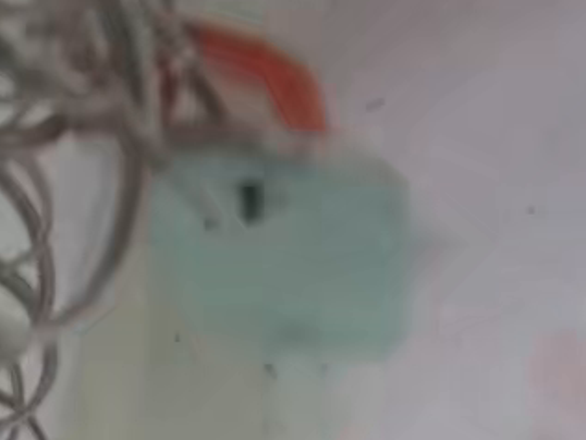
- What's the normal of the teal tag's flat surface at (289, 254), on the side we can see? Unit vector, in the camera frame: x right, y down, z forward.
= (-0.55, 0.23, -0.81)
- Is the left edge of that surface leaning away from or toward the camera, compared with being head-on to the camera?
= Away.
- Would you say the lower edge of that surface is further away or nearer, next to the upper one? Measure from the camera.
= Further away.
